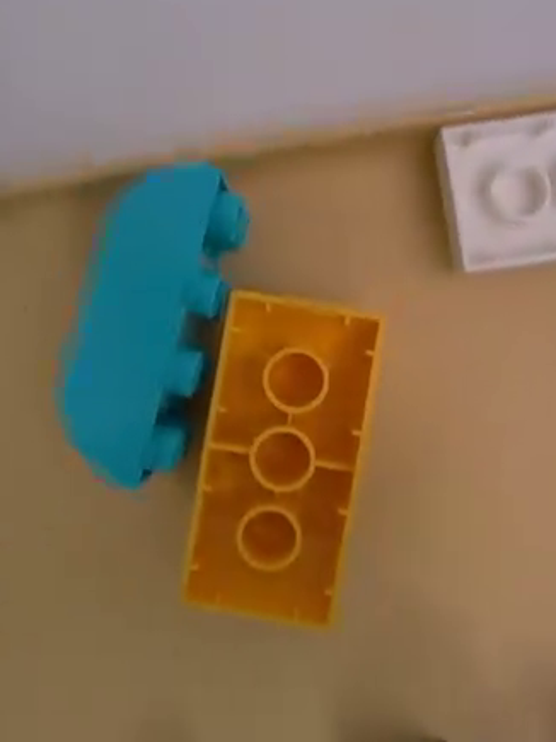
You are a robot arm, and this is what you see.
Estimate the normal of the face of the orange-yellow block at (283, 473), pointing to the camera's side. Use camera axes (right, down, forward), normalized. [-0.05, 0.02, -1.00]
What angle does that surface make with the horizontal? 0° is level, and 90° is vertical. 2 degrees
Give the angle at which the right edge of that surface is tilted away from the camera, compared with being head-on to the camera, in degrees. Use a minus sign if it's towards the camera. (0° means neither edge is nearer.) -2
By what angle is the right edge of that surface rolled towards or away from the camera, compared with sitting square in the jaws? 1 degree towards
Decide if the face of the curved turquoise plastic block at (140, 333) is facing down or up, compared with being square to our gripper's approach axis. Up
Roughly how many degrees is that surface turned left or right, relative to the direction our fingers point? 0 degrees
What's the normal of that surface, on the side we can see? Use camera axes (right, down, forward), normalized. [-0.03, 0.03, -1.00]
